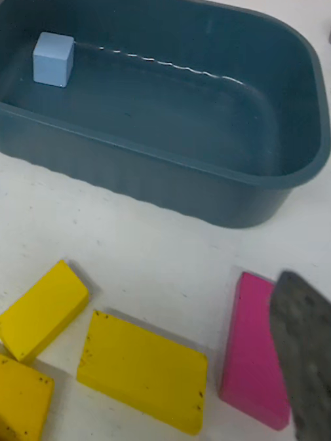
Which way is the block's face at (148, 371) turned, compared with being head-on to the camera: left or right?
right
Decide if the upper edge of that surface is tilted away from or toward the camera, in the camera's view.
away from the camera
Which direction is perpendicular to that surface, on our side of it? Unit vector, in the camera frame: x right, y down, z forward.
[0.19, -0.48, -0.85]
